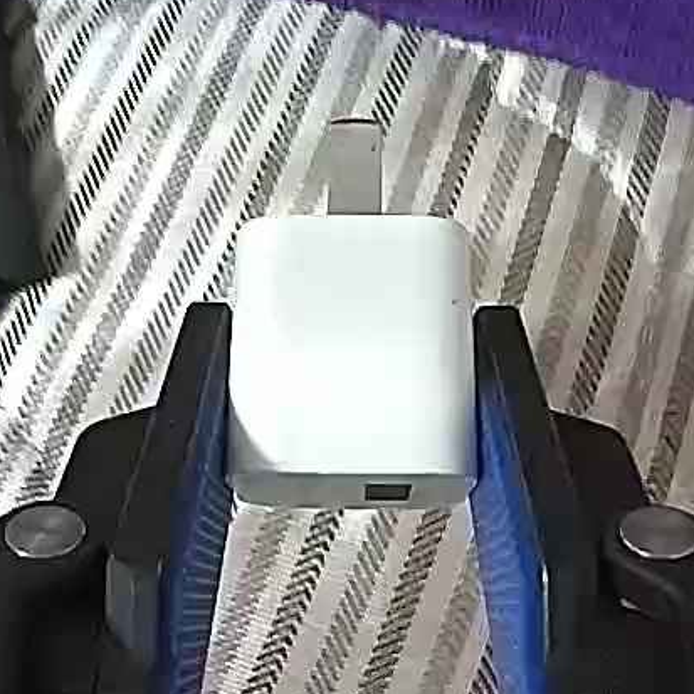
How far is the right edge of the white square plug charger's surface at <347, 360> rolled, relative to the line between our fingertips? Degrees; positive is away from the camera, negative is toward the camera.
-1
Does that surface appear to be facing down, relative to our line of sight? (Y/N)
N
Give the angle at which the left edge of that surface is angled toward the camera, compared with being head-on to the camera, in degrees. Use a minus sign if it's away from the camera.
-1
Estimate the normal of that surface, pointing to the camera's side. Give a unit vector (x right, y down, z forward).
[-0.02, -0.30, -0.95]
